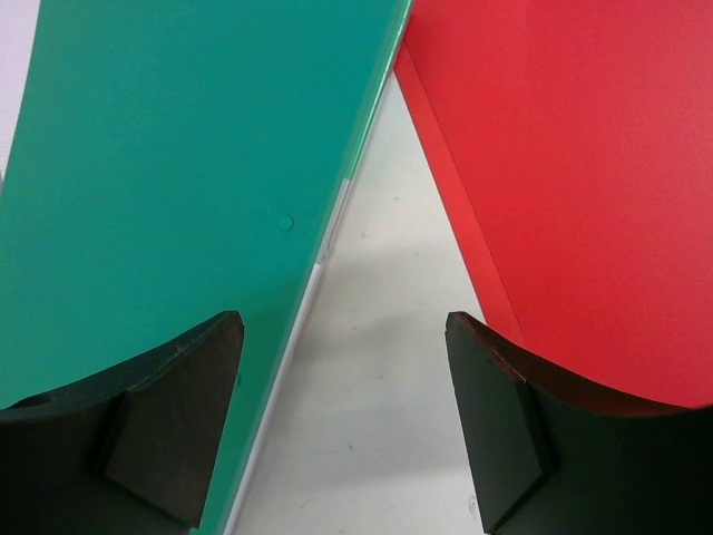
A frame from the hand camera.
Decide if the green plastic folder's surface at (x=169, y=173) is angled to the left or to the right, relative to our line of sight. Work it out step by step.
Normal (right, down, forward): (-0.31, 0.04, -0.95)
Result: left

